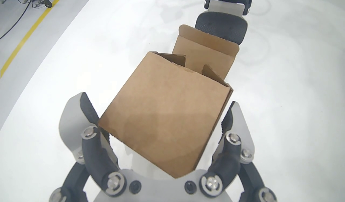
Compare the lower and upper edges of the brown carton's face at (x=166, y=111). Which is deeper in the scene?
Upper.
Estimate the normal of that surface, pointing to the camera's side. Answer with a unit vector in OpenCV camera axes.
[0.02, -0.26, -0.96]
